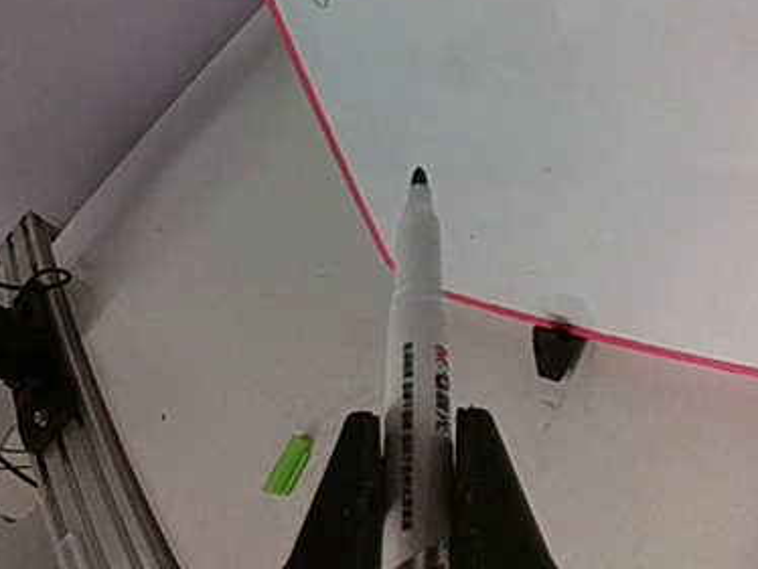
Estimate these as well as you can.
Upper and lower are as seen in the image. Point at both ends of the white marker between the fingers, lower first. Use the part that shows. <419, 568> and <418, 169>
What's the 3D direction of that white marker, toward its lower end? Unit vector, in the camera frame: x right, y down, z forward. (-0.05, 0.63, -0.77)
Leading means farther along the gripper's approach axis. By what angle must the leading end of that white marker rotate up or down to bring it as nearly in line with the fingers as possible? Turn it up by 4 deg.
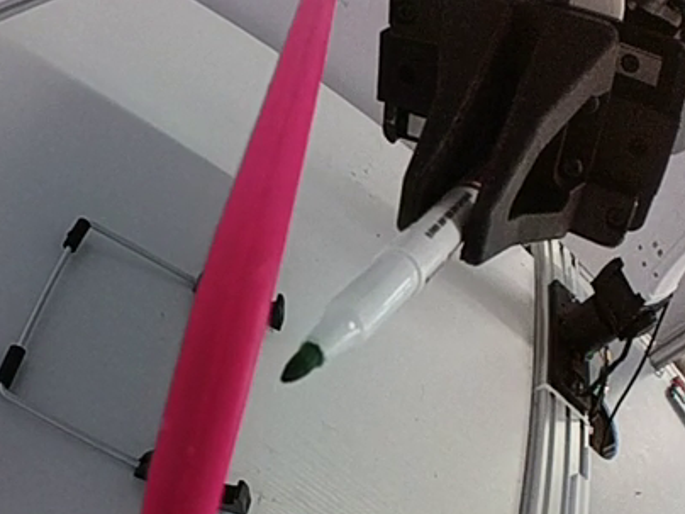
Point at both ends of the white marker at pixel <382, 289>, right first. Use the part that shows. <477, 192> and <283, 382>
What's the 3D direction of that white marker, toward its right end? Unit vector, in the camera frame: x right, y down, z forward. (0.52, -0.42, 0.74)
